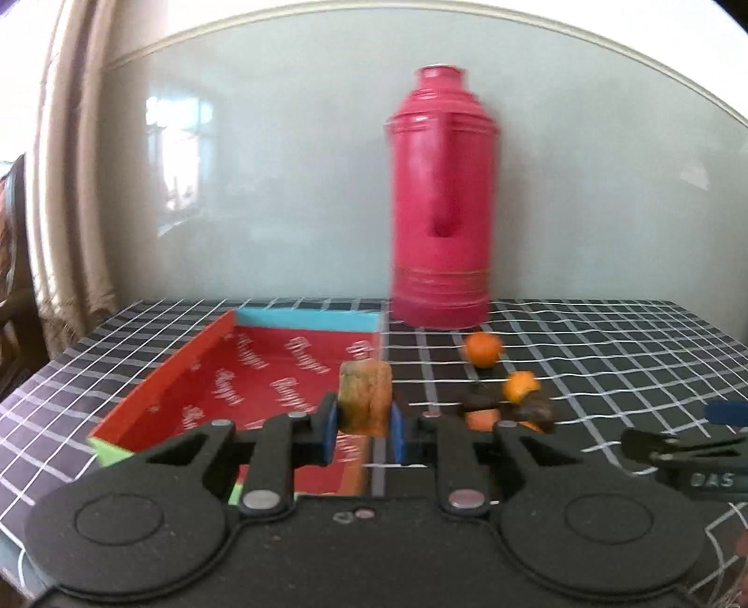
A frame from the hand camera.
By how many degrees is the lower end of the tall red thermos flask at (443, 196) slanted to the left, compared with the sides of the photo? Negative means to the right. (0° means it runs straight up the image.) 3
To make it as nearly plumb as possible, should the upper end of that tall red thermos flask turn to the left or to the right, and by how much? Turn it left by 2 degrees.
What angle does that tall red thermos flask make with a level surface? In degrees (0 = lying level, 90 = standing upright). 88 degrees.
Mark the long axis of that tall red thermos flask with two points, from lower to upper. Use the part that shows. (434, 328) and (446, 65)
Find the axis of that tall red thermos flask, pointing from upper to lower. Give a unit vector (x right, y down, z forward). [-0.02, 0.94, 0.35]
